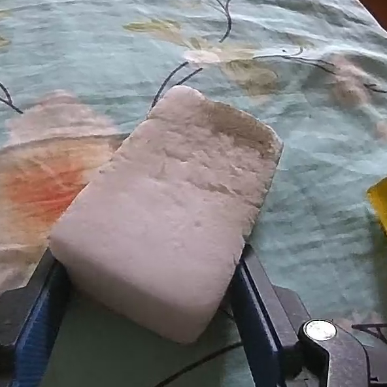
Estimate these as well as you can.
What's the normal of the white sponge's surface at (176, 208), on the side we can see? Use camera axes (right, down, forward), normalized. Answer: (0.18, -0.55, -0.81)
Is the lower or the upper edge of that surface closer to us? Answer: lower
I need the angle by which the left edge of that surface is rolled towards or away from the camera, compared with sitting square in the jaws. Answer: towards by 4°
